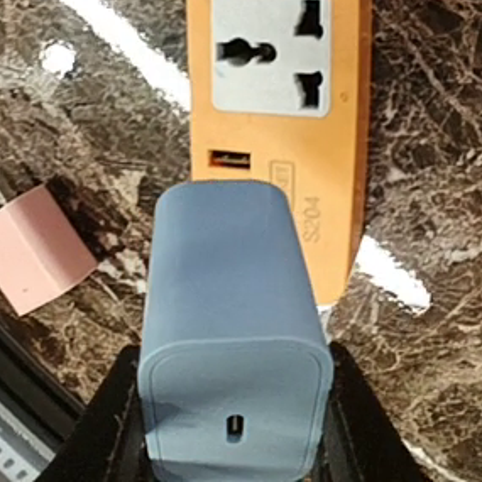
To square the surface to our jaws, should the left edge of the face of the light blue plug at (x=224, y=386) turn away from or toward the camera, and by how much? turn it 4° away from the camera
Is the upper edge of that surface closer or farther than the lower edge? closer
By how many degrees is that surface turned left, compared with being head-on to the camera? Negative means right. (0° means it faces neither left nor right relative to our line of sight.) -5
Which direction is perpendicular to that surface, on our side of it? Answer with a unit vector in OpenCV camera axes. (0.08, 0.54, -0.84)
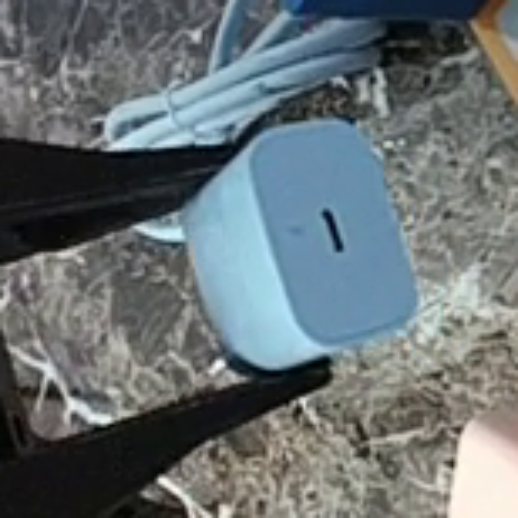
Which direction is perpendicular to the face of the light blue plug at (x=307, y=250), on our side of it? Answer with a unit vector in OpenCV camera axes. (0.34, -0.22, -0.91)
